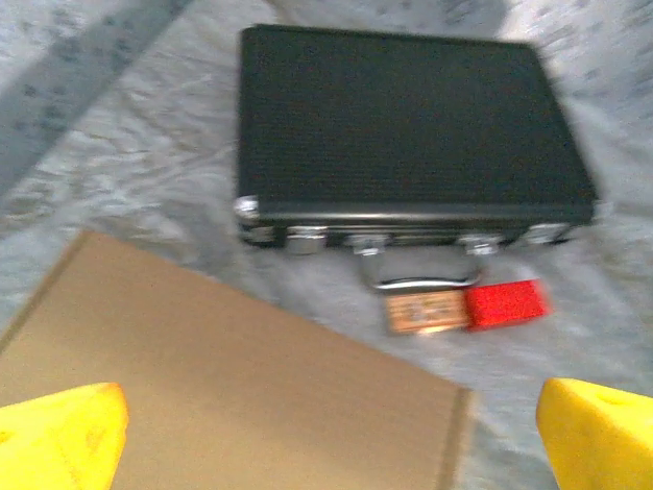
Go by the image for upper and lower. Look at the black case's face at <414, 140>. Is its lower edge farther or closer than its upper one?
closer

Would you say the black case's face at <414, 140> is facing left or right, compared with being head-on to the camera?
right

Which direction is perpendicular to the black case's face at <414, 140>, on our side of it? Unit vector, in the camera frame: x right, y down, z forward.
(0.11, -0.43, -0.89)

